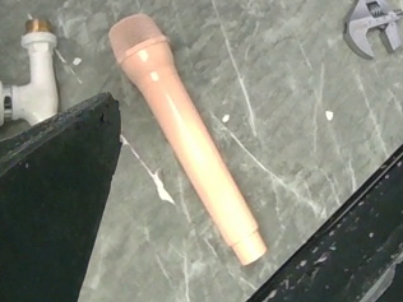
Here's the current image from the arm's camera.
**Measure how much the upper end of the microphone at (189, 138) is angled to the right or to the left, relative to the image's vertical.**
To the left by 29 degrees.

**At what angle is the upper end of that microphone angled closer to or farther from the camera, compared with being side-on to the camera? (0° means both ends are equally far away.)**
Farther from the camera by 2 degrees.

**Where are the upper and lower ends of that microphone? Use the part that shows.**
(124, 19) and (256, 260)

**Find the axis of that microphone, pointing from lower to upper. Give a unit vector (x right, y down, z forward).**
x=-0.49, y=-0.87, z=0.00

